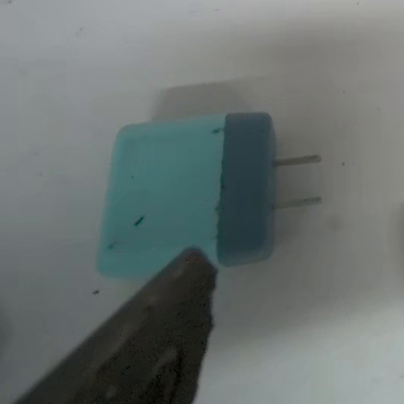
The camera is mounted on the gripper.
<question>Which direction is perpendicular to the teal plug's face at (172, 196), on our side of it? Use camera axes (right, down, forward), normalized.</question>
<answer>(-0.22, -0.15, -0.96)</answer>
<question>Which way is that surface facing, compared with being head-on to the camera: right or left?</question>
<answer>Left.</answer>
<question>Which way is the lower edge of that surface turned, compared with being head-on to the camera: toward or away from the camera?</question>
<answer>Toward.</answer>
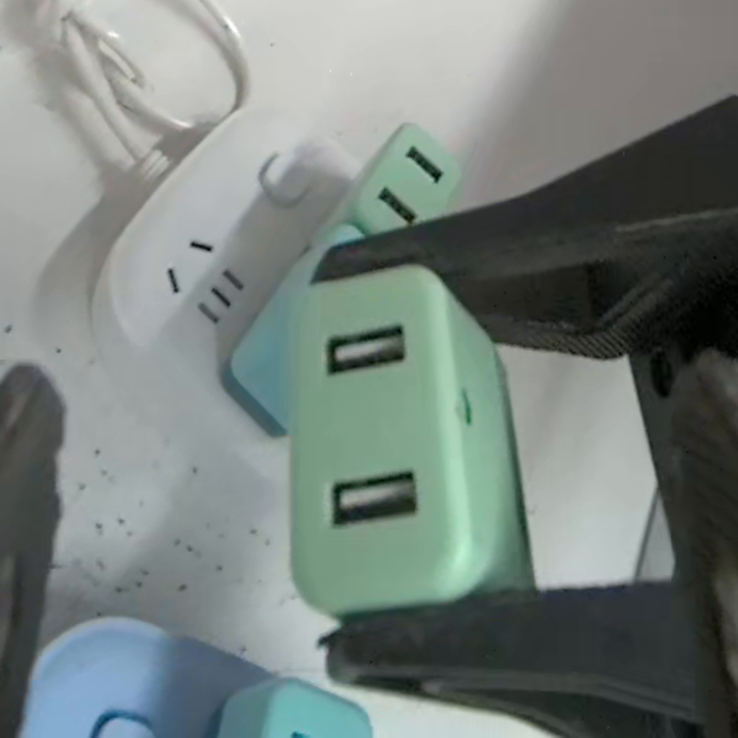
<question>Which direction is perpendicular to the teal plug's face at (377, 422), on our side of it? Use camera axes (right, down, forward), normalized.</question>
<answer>(-0.29, -0.26, -0.92)</answer>
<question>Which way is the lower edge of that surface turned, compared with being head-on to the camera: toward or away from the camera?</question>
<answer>Toward.</answer>
